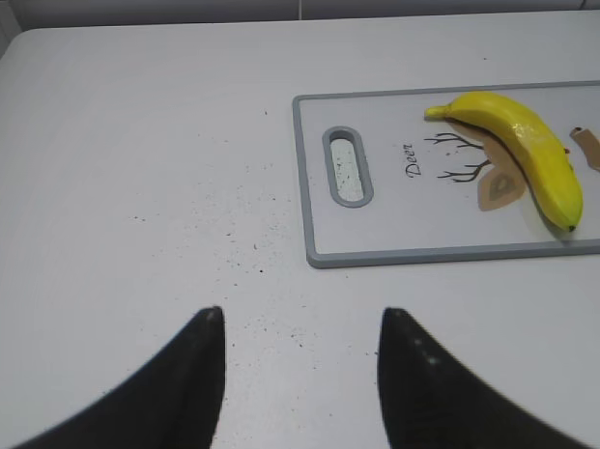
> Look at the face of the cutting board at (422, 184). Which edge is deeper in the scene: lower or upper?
The upper edge.
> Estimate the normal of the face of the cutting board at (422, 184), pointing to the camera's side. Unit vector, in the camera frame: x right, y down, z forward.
(-0.02, -0.61, -0.79)
